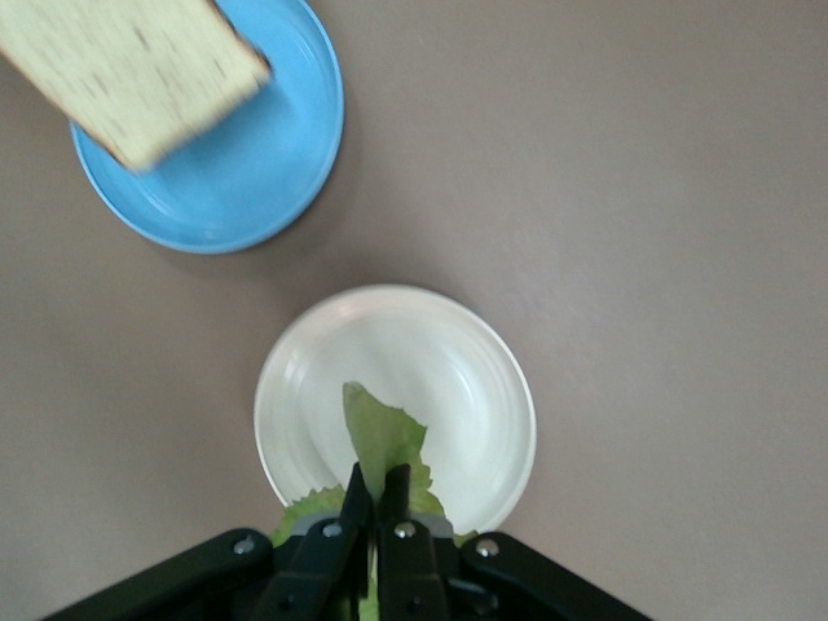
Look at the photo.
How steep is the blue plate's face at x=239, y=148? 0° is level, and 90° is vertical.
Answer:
2 degrees
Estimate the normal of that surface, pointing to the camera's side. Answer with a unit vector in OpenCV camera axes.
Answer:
[-0.07, 0.11, -0.99]
